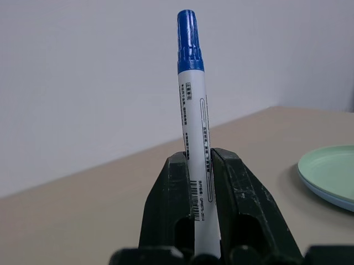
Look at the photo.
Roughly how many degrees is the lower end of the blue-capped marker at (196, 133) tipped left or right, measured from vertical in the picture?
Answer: Right by 5°
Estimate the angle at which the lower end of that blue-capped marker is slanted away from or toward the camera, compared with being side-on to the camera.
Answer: Toward the camera by 6°
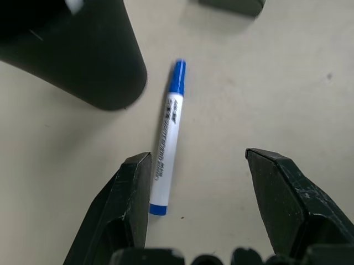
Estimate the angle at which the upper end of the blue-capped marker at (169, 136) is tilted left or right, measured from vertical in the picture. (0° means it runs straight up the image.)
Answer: Right by 8°
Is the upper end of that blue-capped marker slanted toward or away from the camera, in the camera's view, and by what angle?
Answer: Away from the camera by 2°
